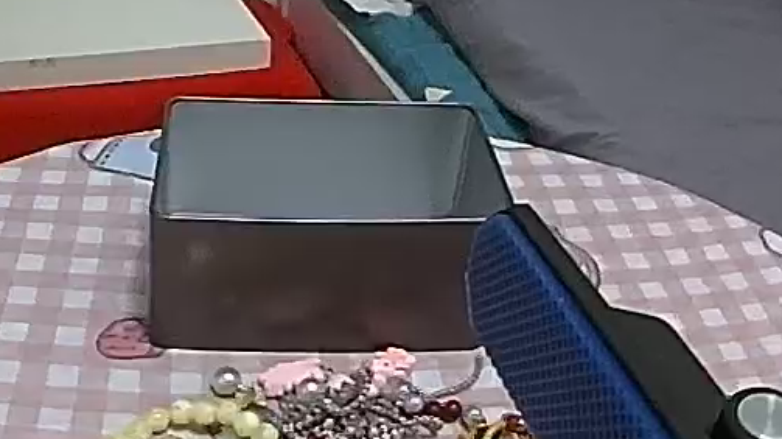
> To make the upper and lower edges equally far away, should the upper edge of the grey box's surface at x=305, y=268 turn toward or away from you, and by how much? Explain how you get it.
Normal (right, down, forward): [0.13, 0.54, -0.83]
Result: Turn it 36° away from me.
